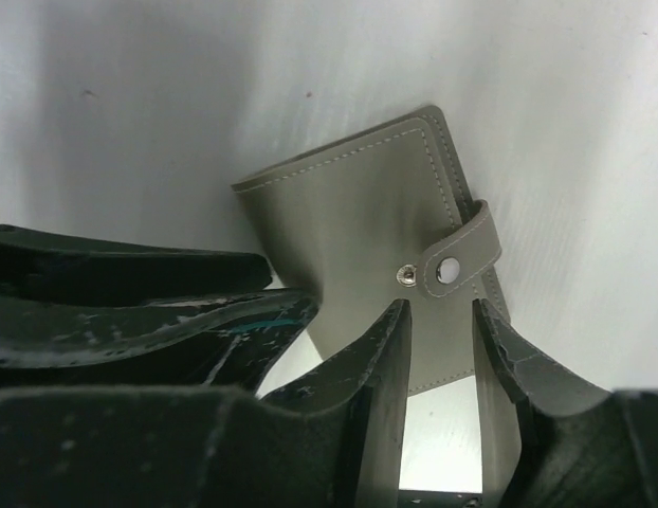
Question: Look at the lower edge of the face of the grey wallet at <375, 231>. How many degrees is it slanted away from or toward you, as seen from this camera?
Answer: 19° away

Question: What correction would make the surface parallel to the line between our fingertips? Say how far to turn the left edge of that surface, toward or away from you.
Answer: turn it 7° away from me

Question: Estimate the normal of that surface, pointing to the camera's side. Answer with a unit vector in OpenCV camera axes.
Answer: (-0.11, 0.37, -0.92)

